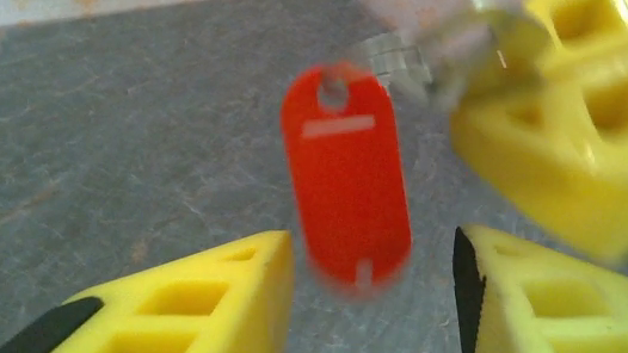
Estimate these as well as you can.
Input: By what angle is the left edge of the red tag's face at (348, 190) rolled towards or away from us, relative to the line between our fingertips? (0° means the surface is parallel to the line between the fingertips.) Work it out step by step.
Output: Normal (right, down, forward): (0.00, 0.38, -0.93)
Line between the fingertips: (0.99, 0.00, -0.14)
Result: Towards us by 7 deg
